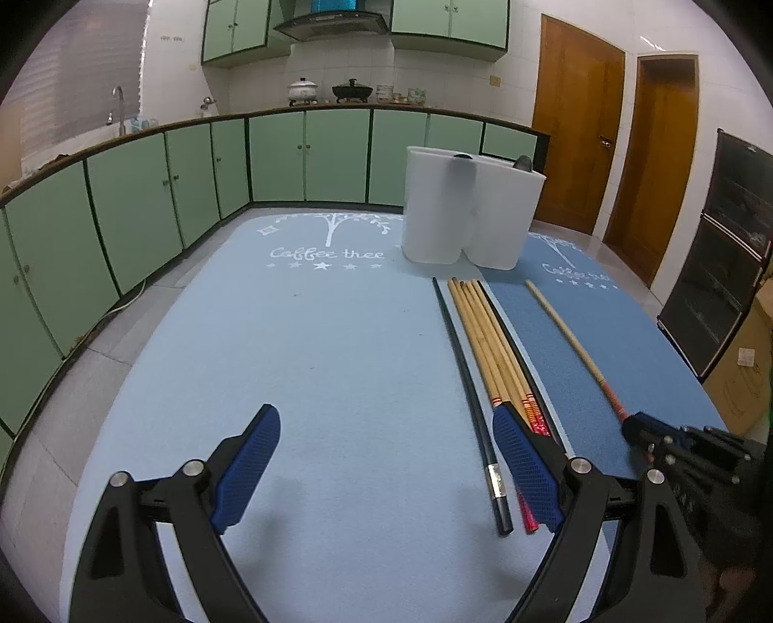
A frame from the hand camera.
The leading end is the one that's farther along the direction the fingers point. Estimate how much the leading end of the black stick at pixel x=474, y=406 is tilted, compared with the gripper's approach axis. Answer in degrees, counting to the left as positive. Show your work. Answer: Ends: upper x=433, y=278; lower x=506, y=535
Axis, lower to upper (right, down, forward): [-0.05, -0.59, 0.81]
Fingers: [-0.01, -0.23, 0.97]
Result: 3
